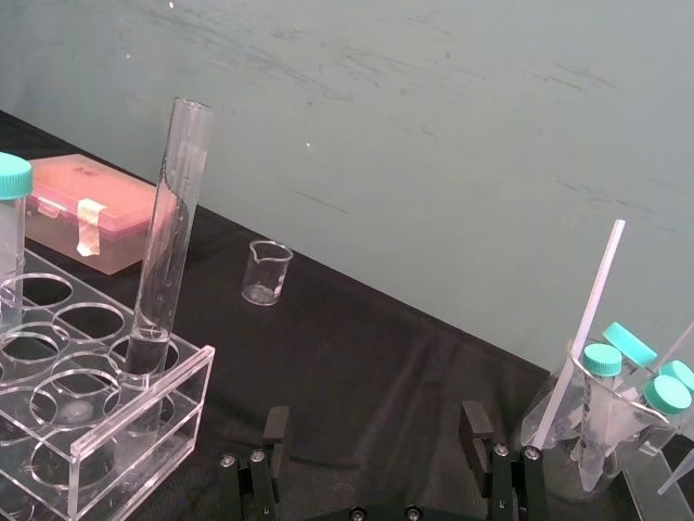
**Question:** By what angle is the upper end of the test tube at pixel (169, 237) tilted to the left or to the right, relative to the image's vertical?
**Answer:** 11 degrees right

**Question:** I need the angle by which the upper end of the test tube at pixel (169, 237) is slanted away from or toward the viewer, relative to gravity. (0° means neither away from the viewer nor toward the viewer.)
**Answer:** 13 degrees away

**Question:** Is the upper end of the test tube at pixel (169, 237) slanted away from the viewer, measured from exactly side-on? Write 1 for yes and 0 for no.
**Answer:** 0

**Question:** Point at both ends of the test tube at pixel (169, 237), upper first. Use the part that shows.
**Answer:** (195, 102) and (144, 374)

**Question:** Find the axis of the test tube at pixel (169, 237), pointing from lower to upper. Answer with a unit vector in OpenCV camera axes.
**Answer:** [0.28, -0.94, -0.22]

